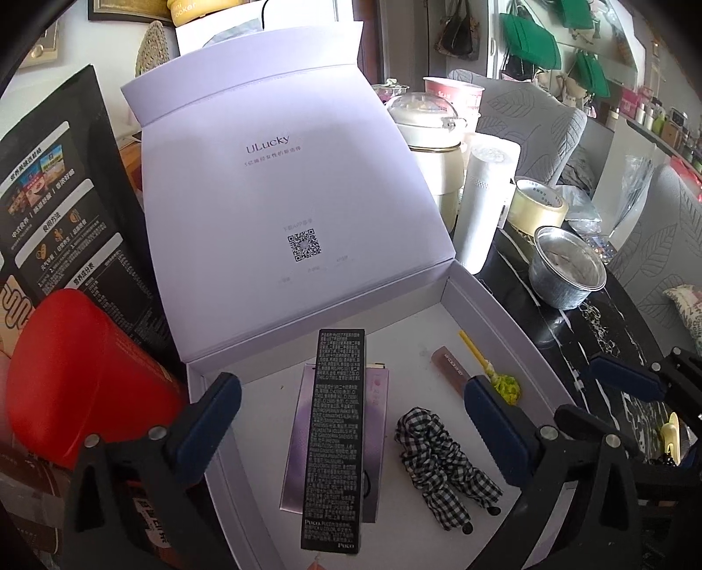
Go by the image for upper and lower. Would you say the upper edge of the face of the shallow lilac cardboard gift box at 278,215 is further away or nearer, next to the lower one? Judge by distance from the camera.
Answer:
further away
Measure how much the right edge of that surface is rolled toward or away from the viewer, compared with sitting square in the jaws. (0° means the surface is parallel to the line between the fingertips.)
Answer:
away by 10°
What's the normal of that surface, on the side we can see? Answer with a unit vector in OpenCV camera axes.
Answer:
x=0.19, y=-0.10, z=-0.98
